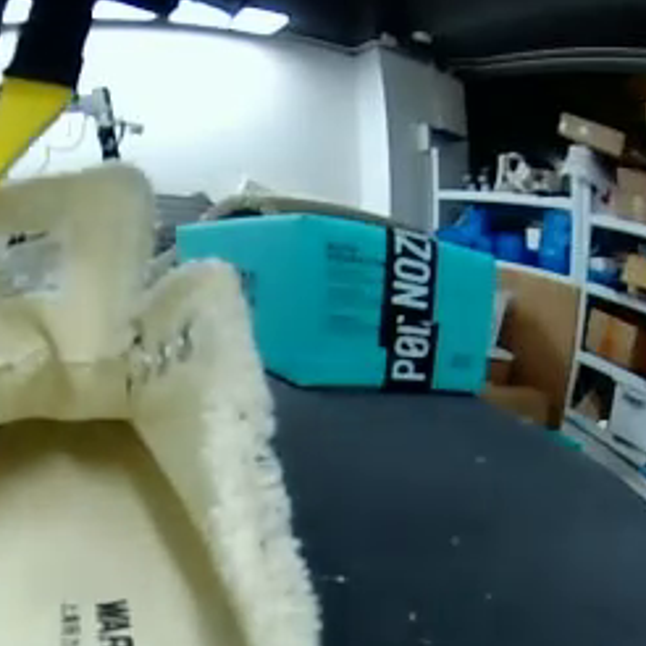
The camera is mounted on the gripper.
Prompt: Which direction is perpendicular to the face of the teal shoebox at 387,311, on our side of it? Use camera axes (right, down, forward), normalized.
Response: x=0.50, y=0.16, z=-0.85

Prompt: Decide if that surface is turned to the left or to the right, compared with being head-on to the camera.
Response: Right

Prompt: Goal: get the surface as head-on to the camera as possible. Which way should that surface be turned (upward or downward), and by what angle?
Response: Turn it up by 10°

